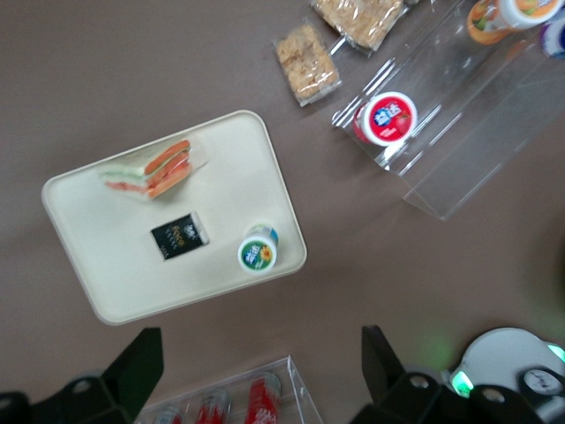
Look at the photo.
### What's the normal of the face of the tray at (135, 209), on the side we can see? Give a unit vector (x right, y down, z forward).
[-0.05, 0.20, -0.98]

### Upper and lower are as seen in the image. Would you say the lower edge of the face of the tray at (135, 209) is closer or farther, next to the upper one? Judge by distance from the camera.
farther

